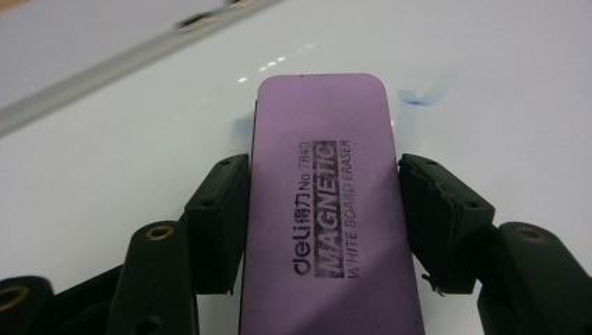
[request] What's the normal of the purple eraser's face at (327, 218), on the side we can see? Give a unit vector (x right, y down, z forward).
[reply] [-0.03, -0.44, -0.90]
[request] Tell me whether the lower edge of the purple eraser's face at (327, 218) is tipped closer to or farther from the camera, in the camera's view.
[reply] Closer
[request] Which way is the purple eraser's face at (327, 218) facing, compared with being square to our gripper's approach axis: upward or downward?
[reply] Up
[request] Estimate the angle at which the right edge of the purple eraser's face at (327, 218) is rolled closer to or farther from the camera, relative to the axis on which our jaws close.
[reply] Closer by 2 degrees
